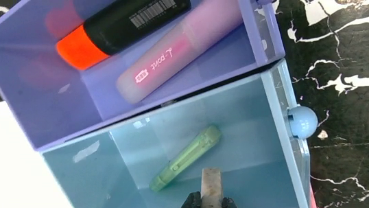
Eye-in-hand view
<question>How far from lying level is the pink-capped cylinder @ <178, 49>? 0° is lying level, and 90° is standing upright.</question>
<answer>4 degrees</answer>
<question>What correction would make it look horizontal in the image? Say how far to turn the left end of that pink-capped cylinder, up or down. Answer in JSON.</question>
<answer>{"turn": "up", "degrees": 39}</answer>
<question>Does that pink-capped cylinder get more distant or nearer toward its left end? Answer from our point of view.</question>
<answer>more distant</answer>
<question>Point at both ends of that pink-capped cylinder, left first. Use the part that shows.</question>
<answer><122, 95> and <237, 0></answer>
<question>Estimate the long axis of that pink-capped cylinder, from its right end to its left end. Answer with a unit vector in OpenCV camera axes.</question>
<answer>(-0.72, 0.47, 0.51)</answer>
